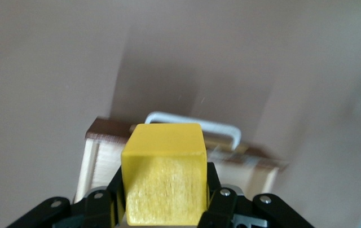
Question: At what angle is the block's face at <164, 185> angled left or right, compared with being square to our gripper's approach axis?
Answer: 0°

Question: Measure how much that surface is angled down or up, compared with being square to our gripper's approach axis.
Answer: 0°

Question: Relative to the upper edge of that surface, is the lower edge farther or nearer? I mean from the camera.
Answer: farther

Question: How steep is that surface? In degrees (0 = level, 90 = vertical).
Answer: 12°

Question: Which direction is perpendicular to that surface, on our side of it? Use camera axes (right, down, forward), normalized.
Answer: (0.00, 0.21, -0.98)

